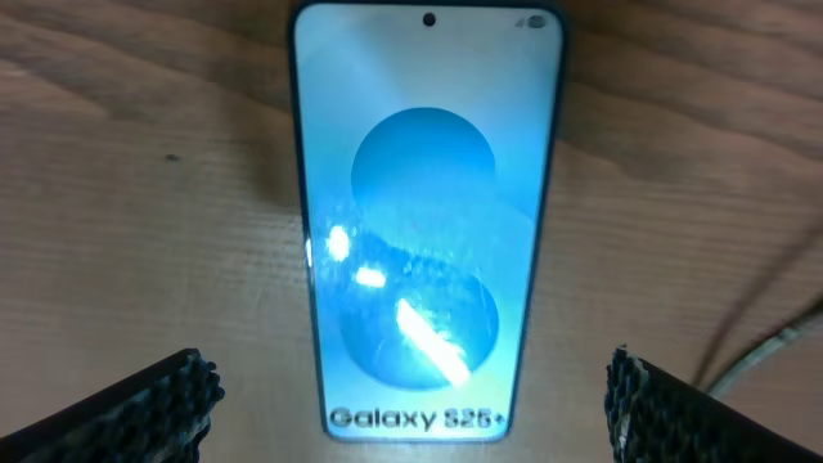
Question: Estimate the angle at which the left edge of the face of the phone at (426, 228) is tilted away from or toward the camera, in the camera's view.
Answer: 4° toward

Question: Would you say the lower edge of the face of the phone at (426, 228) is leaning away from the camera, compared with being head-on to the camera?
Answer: yes

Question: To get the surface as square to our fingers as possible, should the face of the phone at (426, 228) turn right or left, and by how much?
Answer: turn it 2° left

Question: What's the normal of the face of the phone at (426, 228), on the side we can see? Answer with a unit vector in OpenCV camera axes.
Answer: [0.03, 0.34, -0.94]

